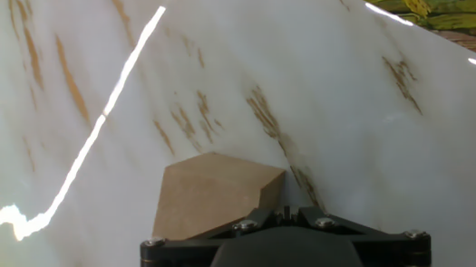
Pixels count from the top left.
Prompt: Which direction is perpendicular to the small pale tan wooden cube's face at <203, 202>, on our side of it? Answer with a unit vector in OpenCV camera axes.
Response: [-0.38, -0.10, -0.92]

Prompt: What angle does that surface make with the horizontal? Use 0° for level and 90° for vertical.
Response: 11 deg

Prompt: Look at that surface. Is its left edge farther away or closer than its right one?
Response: Farther away

